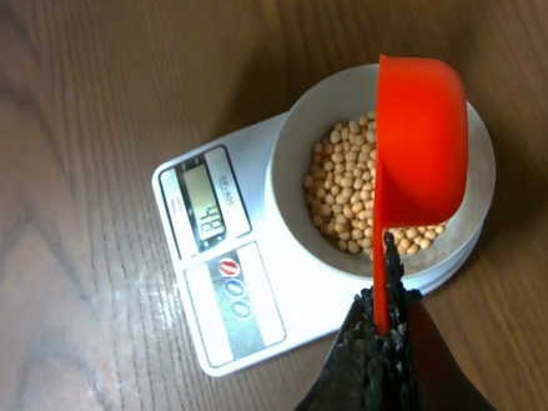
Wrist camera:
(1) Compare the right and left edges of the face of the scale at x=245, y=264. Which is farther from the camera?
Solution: Left.
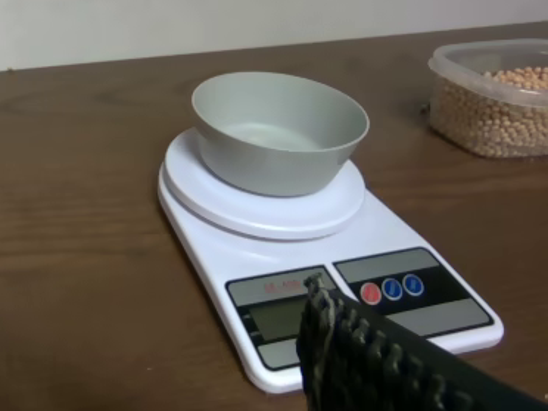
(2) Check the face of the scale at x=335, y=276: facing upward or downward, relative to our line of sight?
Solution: Up.
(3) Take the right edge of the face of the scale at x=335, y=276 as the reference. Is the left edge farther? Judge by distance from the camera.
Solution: Nope.
